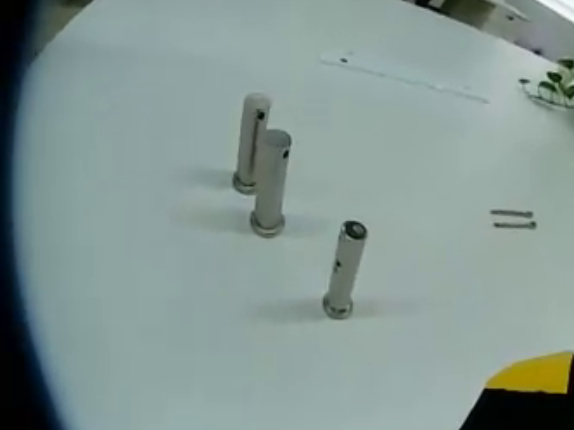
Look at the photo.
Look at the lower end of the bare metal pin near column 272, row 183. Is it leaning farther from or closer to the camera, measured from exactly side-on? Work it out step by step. Ends: lower column 271, row 237; upper column 277, row 130
Axis, upper to lower (right, down, forward): x=-0.05, y=0.72, z=0.69
Result: farther
